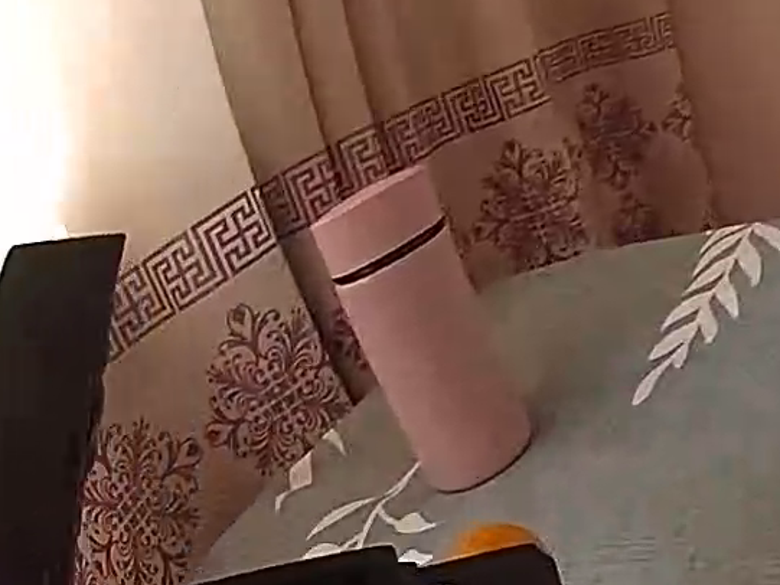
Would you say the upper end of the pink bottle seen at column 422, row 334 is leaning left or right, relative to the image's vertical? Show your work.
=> Ends: upper column 364, row 189; lower column 490, row 477
Result: left
